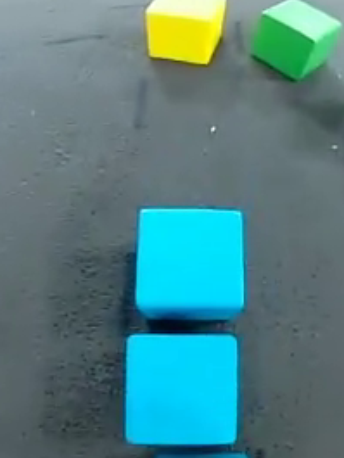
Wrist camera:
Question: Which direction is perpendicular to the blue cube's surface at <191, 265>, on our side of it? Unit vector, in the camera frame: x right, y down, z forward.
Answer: [-0.02, -0.40, -0.92]

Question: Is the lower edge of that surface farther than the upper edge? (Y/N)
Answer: N

